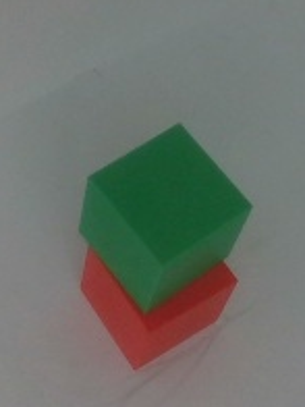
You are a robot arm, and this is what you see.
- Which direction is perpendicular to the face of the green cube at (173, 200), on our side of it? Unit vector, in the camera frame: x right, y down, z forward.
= x=0.12, y=-0.37, z=-0.92
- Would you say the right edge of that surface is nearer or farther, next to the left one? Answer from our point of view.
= farther
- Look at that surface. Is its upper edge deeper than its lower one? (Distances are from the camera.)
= yes
